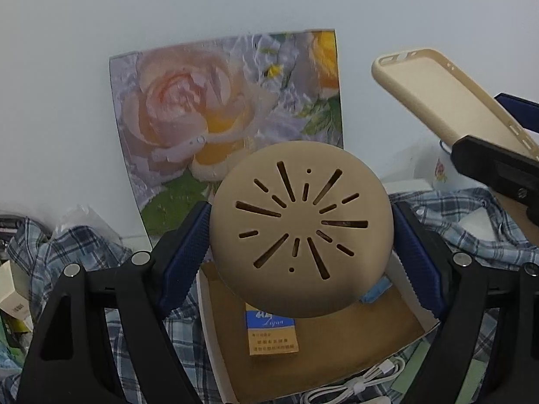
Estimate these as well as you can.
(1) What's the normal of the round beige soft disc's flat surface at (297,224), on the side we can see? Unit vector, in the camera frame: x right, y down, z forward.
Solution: (-0.09, -0.39, -0.92)
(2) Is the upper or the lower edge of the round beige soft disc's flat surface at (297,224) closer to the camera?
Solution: lower
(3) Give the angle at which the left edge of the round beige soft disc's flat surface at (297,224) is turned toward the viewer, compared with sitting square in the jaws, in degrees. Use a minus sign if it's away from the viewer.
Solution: 0
